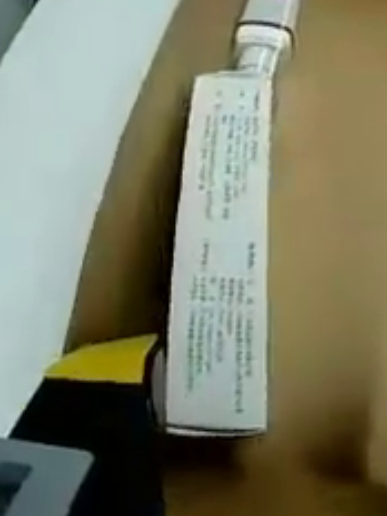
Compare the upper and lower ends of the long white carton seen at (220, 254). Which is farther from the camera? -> Upper.
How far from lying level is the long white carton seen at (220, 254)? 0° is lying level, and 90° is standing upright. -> 1°.
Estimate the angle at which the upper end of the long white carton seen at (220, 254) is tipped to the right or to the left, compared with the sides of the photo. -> 3° right.
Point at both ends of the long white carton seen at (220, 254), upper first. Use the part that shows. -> (233, 72) and (215, 435)
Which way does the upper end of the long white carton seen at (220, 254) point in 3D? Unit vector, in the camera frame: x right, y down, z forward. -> [0.08, -0.96, 0.27]
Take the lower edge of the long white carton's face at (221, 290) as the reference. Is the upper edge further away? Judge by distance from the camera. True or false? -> True.
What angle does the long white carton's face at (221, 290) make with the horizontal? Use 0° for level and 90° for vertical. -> 2°.
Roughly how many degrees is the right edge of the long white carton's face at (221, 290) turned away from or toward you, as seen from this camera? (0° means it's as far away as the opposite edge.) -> 6° toward.
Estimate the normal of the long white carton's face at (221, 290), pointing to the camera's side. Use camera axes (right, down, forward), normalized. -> [-0.15, -0.29, -0.95]
